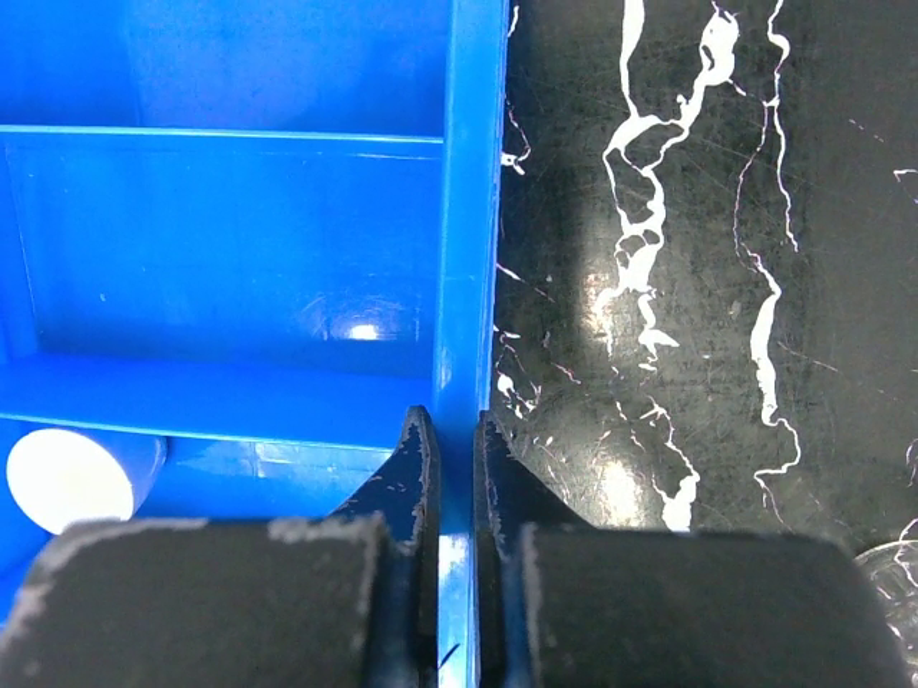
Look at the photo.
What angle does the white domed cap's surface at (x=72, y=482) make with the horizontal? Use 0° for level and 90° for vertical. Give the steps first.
Normal (right, down, forward): [-0.04, 0.29, -0.95]
Up: [-0.14, 0.26, -0.96]
Result: 6°.
